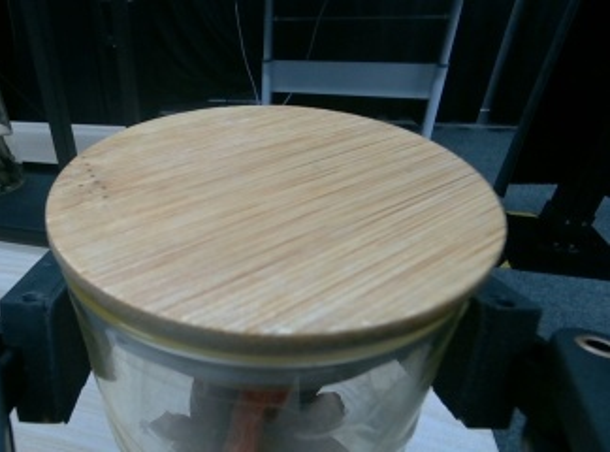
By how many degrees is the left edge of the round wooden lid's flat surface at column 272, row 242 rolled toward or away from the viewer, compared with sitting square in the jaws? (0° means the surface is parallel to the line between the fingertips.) 0°
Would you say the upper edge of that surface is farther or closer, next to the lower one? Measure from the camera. farther
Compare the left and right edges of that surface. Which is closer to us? the left edge
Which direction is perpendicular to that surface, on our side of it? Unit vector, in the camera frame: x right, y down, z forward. (0.13, -0.80, -0.58)
